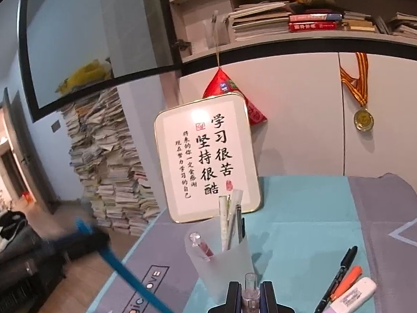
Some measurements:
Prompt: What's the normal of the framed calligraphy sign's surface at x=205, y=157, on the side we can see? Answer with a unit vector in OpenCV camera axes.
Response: [-0.23, -0.08, -0.97]

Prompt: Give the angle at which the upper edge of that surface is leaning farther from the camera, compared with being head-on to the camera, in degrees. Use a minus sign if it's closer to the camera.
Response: 5

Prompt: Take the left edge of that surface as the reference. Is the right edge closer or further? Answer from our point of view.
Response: Closer

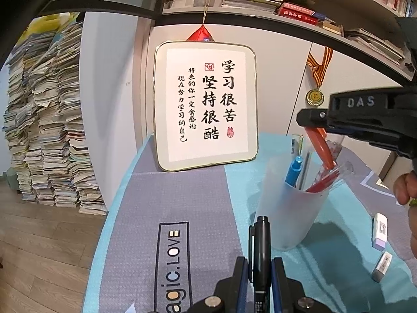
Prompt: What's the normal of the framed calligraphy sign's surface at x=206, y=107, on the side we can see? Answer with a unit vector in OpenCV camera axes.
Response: [0.27, 0.05, -0.96]

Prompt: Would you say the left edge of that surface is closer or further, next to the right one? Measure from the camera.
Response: Closer

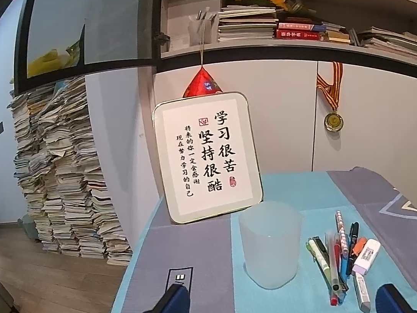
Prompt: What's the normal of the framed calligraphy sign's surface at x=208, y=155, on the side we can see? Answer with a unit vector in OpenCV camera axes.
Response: [0.08, -0.13, -0.99]

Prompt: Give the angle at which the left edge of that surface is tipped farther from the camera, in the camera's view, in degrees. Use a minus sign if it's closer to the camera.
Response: -5

